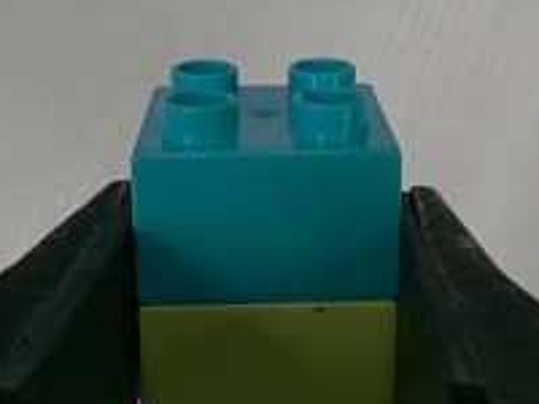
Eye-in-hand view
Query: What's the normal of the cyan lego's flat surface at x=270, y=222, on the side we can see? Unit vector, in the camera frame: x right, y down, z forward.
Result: [0.02, 0.35, -0.93]
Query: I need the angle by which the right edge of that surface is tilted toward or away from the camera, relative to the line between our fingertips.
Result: 3° away
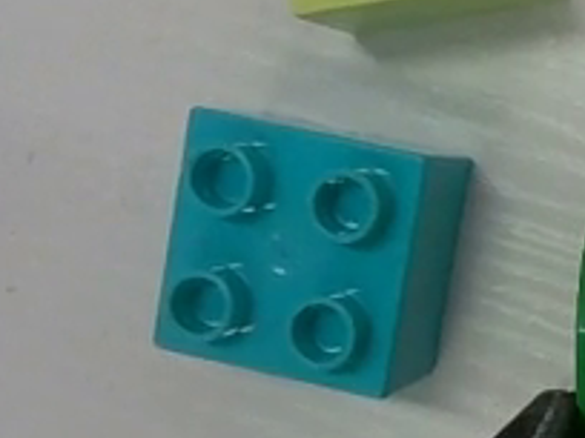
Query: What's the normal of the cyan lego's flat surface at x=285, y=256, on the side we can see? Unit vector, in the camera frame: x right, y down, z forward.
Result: [-0.41, 0.04, -0.91]
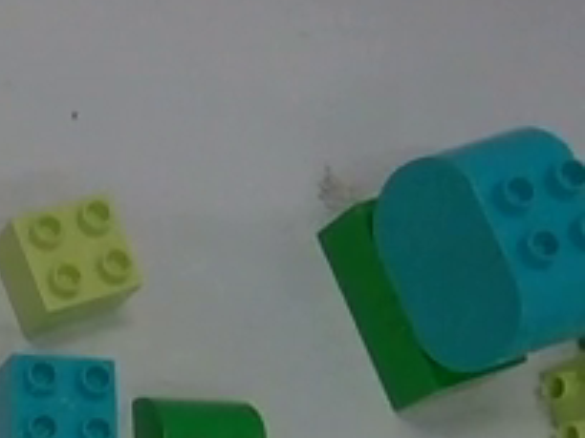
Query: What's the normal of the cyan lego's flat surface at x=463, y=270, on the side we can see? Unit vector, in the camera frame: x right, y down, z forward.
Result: [-0.74, 0.16, -0.65]
